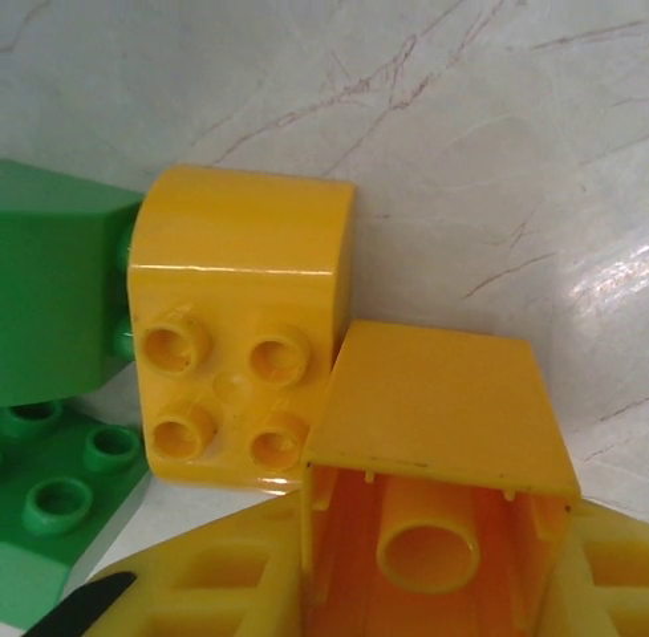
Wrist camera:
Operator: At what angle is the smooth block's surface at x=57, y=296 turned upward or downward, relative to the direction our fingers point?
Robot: 5° down.
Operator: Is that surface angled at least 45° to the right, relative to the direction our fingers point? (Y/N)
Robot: N
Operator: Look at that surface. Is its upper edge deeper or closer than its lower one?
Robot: Closer.
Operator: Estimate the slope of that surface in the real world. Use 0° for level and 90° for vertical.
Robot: 34°.
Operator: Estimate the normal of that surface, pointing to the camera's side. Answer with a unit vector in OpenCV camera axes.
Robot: [0.39, 0.44, -0.81]
